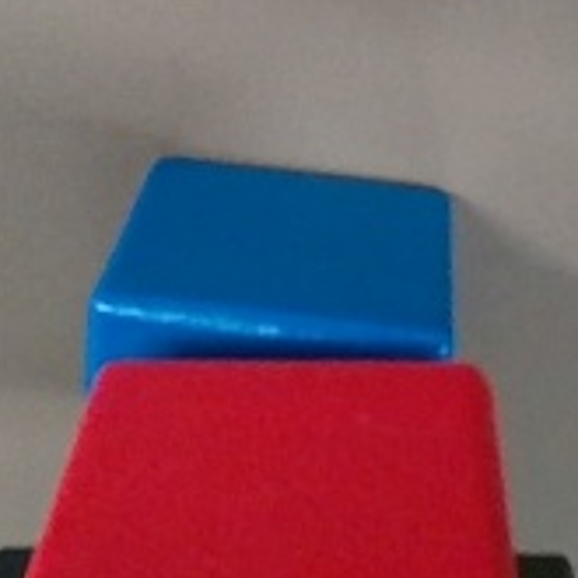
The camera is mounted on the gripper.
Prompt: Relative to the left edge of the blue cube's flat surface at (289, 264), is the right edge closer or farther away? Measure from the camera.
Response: farther away

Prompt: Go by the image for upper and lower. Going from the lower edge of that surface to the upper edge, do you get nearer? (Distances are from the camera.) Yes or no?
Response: no

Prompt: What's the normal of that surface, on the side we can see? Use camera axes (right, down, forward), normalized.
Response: (0.08, -0.85, -0.52)

